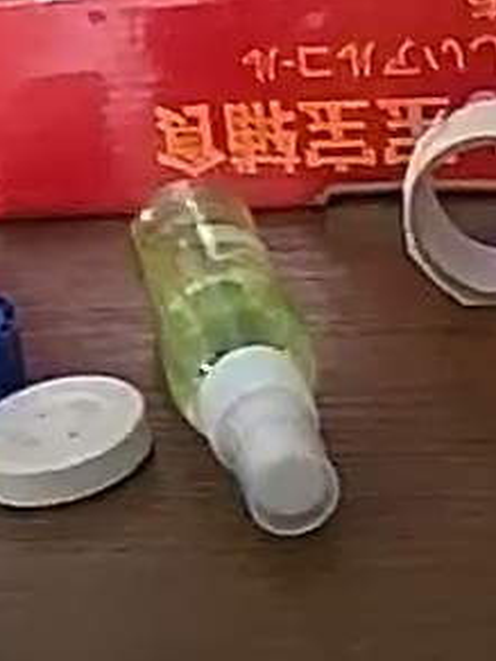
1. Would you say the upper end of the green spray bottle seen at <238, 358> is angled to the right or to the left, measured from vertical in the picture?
Left
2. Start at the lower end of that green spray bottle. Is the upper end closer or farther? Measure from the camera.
Farther
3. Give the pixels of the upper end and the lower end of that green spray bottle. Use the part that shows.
<177, 179> and <303, 537>
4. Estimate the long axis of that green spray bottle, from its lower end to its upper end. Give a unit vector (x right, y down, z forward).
x=-0.20, y=-0.54, z=0.82
